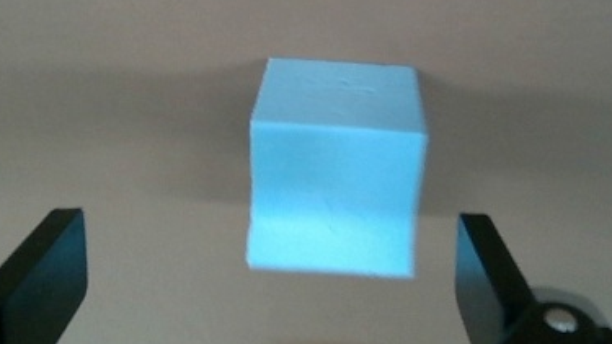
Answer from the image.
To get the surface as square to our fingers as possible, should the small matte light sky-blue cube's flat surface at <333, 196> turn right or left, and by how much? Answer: turn it 2 deg right
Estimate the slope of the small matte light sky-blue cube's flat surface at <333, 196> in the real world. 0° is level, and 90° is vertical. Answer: 2 deg
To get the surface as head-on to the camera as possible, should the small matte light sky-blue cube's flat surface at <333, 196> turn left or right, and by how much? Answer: turn it 1 deg right
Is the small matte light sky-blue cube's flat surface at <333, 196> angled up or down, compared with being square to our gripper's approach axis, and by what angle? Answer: 7 deg down
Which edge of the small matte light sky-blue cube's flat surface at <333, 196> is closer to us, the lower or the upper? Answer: the upper edge
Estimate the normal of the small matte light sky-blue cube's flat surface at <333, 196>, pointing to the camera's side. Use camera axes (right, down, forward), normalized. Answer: (-0.05, 0.49, -0.87)
